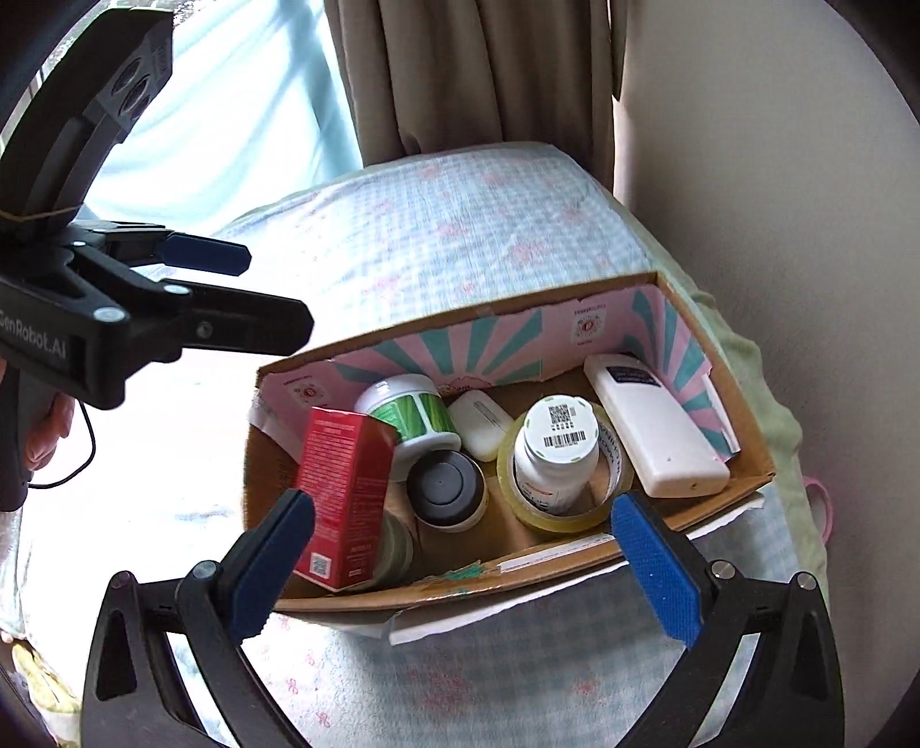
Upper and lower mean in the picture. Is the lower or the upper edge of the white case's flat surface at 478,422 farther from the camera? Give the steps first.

Normal (right, down, forward): [-0.07, -0.54, -0.84]
Result: The upper edge.

